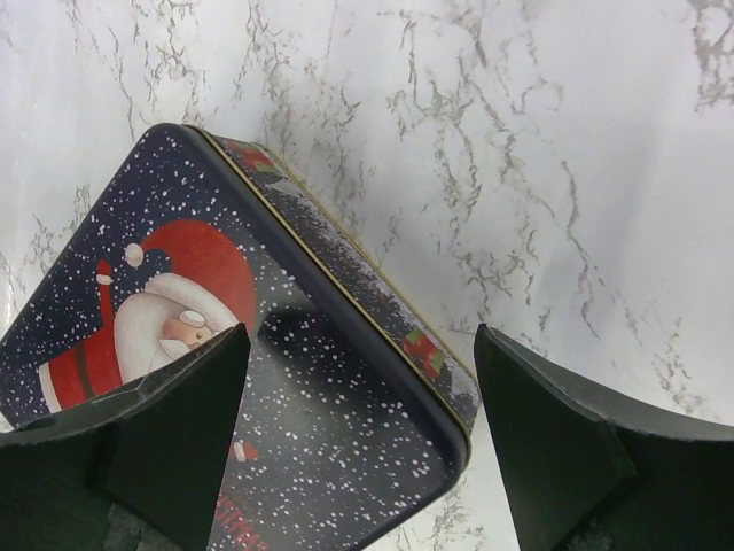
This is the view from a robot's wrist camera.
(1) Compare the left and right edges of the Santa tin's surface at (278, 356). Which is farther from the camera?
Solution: The left edge
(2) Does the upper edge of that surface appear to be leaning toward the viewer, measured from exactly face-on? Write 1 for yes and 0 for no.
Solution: 1
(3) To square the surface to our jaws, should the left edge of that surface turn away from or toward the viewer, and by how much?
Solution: Turn it 19° toward the viewer
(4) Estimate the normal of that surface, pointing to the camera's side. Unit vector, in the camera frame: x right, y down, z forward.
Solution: [-0.32, 0.11, -0.94]
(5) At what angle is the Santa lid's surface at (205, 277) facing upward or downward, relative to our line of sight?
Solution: 8° downward
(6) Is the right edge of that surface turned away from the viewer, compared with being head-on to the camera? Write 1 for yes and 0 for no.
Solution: 0
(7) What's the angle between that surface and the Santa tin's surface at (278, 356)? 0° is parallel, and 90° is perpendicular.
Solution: 0°
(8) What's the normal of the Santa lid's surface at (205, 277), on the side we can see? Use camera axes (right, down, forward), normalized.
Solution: [-0.32, 0.11, -0.94]
